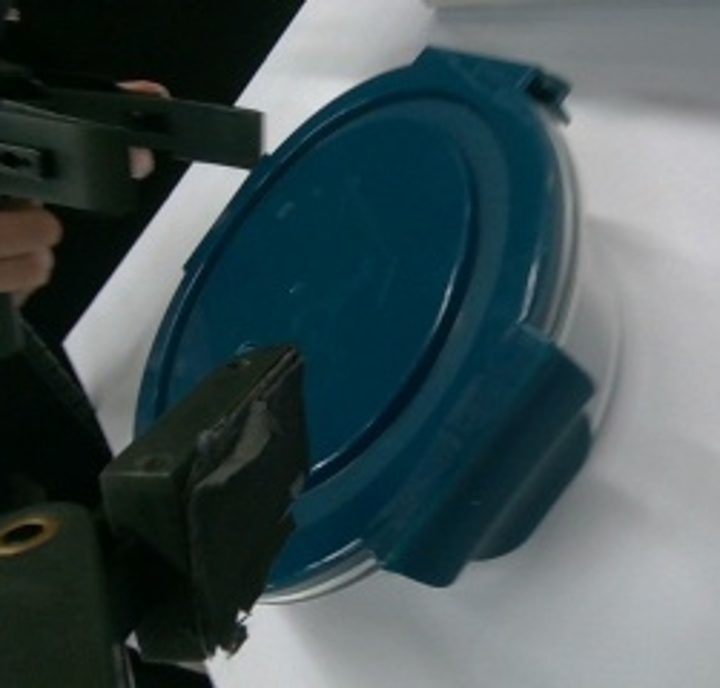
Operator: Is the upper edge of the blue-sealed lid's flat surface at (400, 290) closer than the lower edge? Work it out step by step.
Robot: Normal (right, down, forward): [-0.69, -0.37, -0.62]
Result: no
